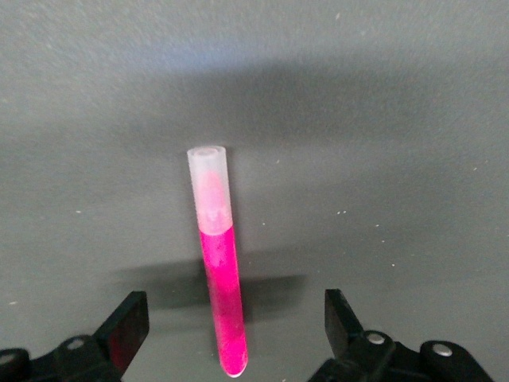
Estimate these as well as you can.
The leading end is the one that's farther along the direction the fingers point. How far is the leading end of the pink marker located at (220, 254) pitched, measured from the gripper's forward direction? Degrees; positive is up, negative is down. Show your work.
Ends: lower (235, 376); upper (206, 146)
Axis, upper to lower (right, down, forward): (0.07, 0.93, 0.36)
Fingers: (0.01, -0.08, 1.00)
Result: -73
